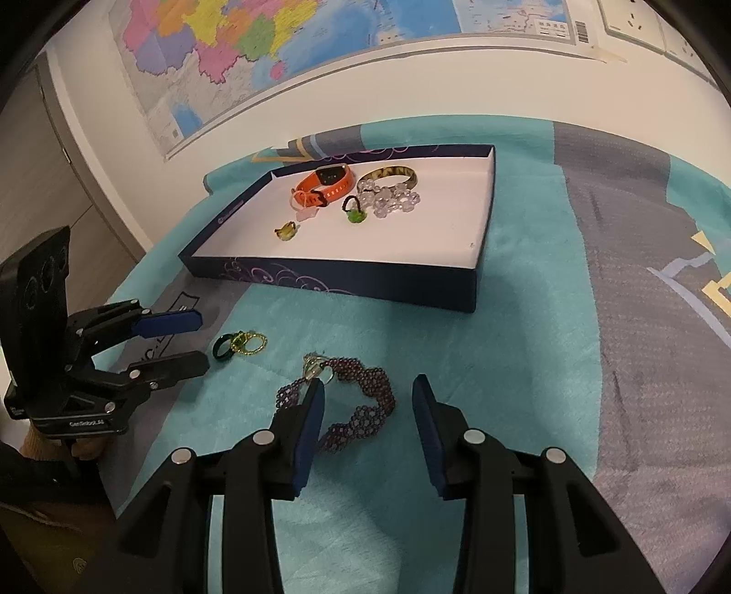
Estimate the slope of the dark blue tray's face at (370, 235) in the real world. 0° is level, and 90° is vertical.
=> 1°
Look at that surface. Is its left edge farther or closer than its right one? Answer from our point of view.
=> farther
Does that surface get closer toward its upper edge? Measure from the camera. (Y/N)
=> N
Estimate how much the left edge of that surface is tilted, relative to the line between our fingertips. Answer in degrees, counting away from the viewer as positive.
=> 16
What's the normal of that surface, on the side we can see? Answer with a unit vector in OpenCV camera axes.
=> x=-0.28, y=-0.63, z=-0.72
